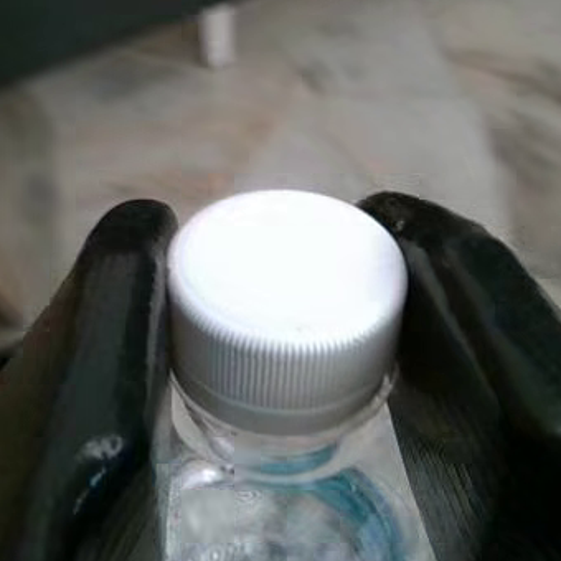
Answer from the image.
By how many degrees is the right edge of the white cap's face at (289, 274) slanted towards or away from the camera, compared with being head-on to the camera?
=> away from the camera by 7°
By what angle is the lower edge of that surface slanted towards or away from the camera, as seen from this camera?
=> towards the camera by 48°
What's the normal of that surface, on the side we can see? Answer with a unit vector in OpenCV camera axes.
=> x=0.08, y=-0.73, z=-0.67
